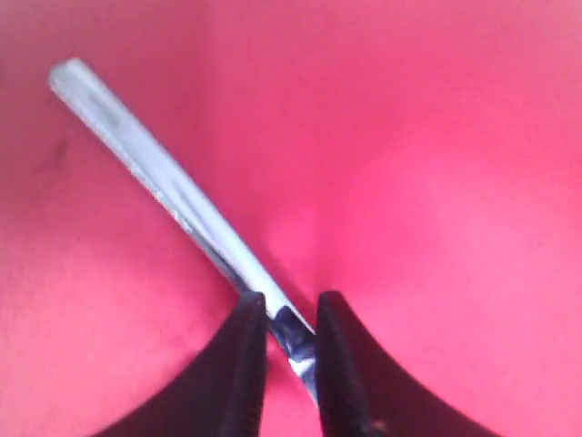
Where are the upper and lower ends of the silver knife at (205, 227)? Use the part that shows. (60, 63) and (338, 380)
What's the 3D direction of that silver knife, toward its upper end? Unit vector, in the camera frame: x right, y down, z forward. x=-0.66, y=-0.75, z=-0.02
